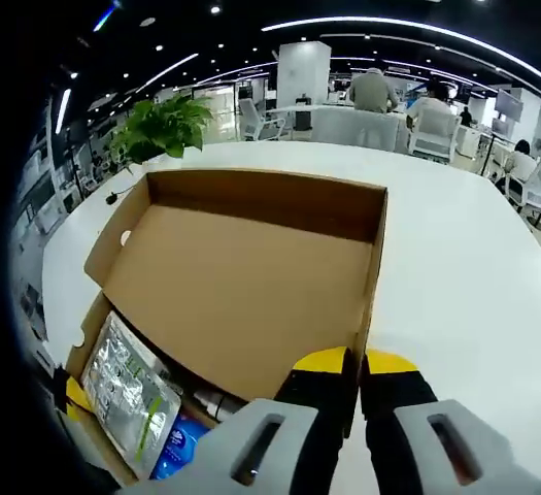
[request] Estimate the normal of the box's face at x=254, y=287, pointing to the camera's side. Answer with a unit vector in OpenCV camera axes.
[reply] [-0.27, -0.54, -0.79]
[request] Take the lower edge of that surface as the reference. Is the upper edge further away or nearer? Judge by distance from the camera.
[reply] Further away.
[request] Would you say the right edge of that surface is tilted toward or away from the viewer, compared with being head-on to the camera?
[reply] Toward.
